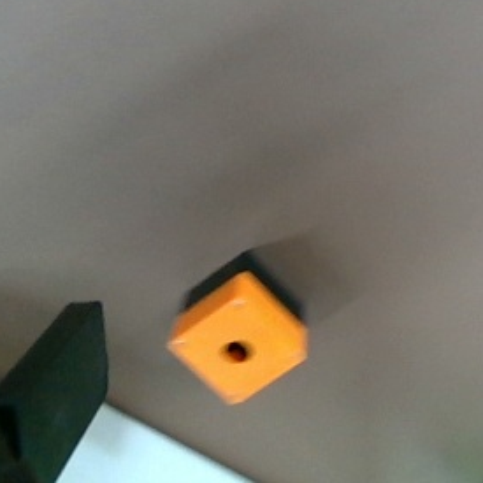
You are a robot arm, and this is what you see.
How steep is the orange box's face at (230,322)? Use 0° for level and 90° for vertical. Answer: 0 degrees
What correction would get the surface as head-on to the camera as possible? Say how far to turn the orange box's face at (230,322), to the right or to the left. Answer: turn it 8 degrees right
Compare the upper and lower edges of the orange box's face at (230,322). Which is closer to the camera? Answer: upper
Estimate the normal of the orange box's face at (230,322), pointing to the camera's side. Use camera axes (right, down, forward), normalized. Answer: [-0.10, 0.54, -0.84]
